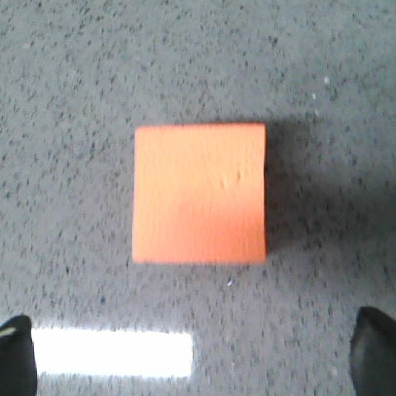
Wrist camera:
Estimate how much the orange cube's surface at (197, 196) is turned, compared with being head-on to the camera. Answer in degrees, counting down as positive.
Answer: -6
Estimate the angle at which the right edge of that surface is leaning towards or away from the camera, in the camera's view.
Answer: 5° towards
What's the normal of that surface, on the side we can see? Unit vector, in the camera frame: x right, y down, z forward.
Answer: x=-0.09, y=-0.10, z=-0.99
